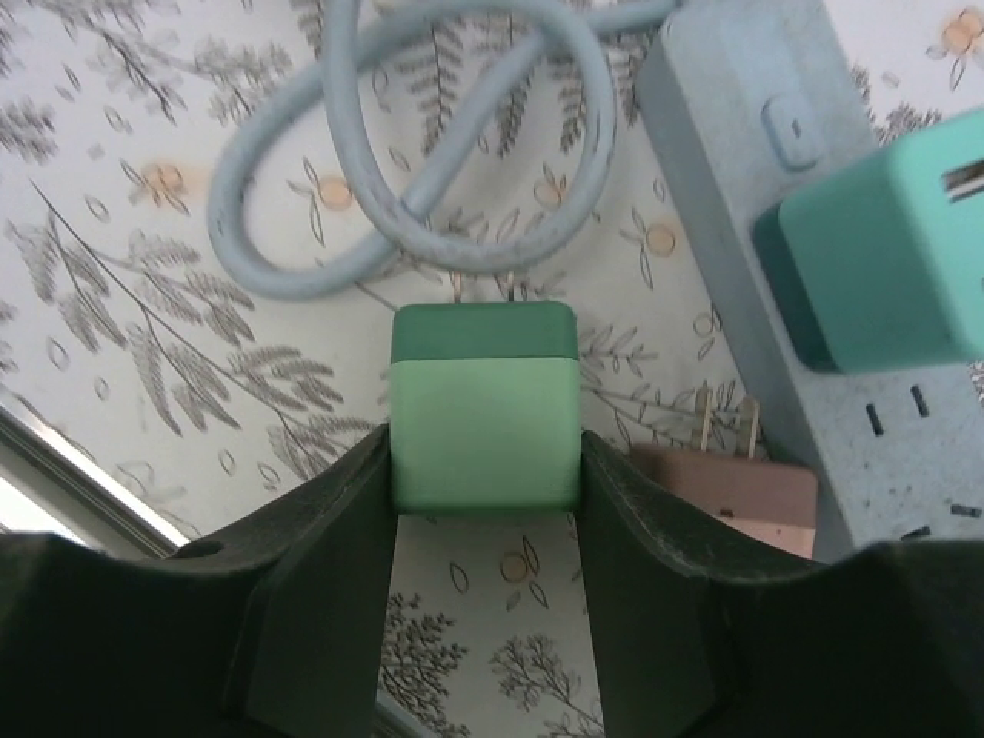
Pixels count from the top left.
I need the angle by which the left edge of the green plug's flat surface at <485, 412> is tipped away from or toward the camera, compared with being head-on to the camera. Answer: 1 degree away.
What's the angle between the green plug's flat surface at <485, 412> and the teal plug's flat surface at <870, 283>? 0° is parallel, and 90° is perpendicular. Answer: 85 degrees.
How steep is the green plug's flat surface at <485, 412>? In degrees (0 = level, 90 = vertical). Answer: 8 degrees.
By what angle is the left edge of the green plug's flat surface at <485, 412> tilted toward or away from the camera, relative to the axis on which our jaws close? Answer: 0 degrees.
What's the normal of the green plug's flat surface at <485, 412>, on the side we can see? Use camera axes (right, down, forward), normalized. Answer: [-0.01, -0.12, -0.99]
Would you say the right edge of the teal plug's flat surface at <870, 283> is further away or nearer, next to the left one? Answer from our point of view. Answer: Nearer.
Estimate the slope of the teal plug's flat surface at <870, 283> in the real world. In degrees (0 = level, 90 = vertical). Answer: 89 degrees.
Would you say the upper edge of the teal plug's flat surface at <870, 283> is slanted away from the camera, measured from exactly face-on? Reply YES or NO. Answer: NO
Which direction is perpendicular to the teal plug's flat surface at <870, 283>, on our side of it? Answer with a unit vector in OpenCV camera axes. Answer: [-0.92, 0.36, -0.13]
